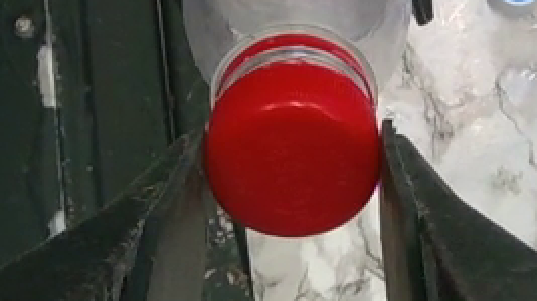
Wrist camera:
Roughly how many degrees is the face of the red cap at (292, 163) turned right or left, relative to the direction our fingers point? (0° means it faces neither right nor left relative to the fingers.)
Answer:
right by 3°
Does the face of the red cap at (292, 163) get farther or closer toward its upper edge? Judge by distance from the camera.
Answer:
closer
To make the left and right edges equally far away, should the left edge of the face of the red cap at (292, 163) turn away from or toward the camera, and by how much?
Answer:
turn it away from the camera by 1°
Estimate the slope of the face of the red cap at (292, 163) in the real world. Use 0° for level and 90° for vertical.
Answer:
40°
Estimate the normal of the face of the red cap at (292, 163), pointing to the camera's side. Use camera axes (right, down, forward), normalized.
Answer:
(-0.01, 0.56, -0.83)
